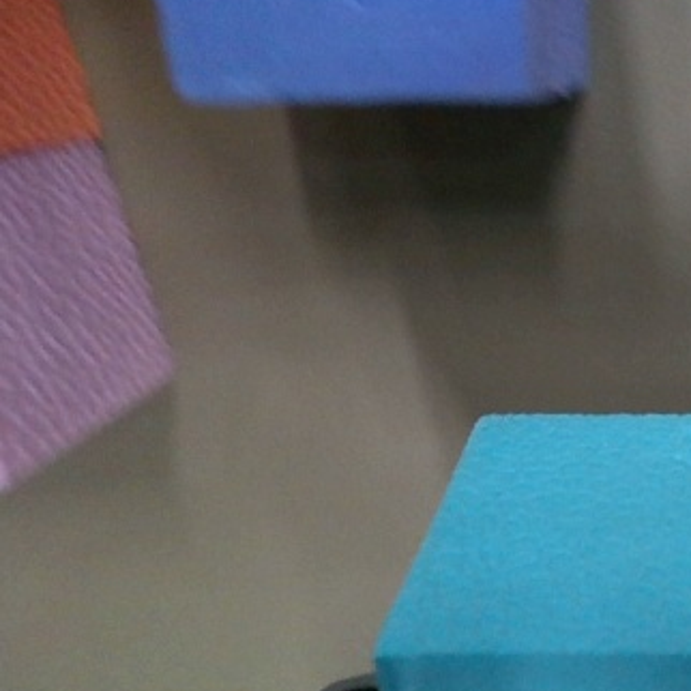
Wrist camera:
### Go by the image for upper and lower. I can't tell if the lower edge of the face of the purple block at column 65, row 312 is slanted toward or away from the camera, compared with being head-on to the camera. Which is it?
toward the camera

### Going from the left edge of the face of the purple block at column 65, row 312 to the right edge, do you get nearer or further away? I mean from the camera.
further away

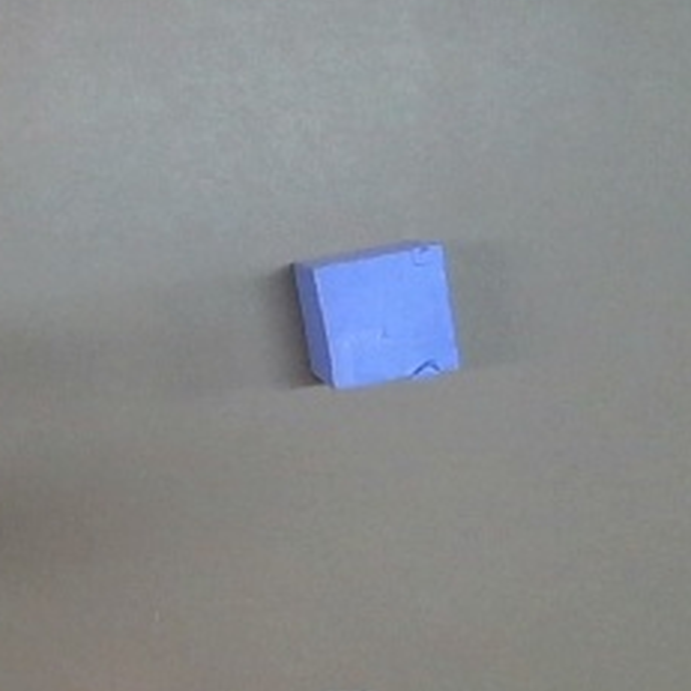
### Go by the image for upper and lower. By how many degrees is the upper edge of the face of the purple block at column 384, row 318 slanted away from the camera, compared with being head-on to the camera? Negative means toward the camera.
-4

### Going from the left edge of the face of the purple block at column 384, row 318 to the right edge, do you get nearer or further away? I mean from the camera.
further away

